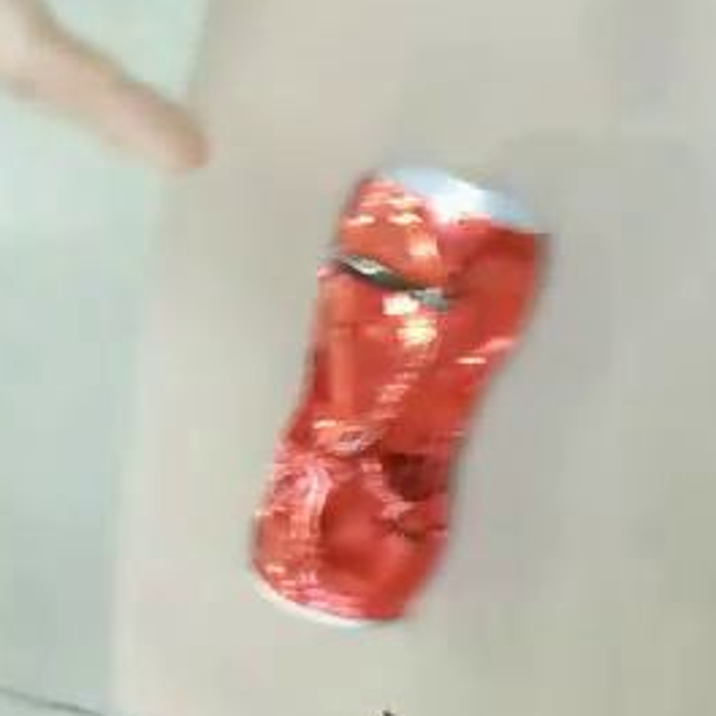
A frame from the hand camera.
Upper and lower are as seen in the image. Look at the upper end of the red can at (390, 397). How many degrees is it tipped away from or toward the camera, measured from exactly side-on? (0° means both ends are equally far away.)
17° toward the camera

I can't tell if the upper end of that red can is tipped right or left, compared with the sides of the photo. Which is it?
right

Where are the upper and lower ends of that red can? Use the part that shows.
(459, 179) and (329, 619)

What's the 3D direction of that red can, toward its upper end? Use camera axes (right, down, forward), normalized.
(0.27, -0.93, -0.25)

